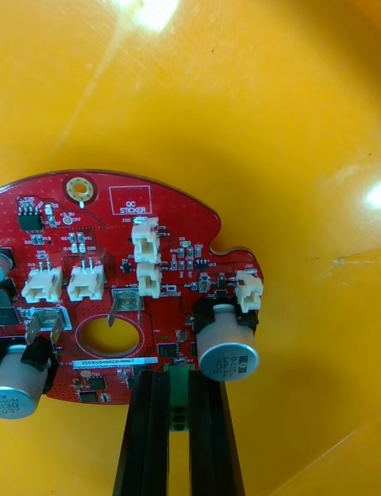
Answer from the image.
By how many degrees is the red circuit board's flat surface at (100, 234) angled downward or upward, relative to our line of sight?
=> Down by 29 degrees
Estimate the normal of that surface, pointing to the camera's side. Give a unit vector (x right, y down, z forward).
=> x=0.04, y=0.51, z=-0.86
